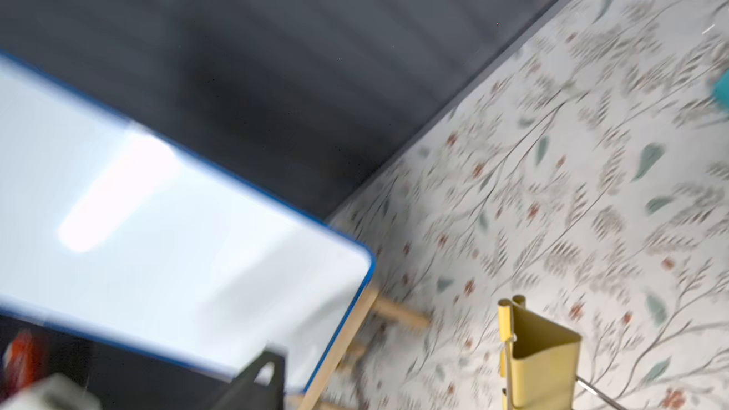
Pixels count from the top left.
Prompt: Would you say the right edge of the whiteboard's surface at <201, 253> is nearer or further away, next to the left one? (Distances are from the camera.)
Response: Nearer.

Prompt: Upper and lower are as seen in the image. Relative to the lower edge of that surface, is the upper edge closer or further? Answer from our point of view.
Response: Closer.

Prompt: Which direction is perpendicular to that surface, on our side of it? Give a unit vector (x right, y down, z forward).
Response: [-0.11, 0.32, -0.94]

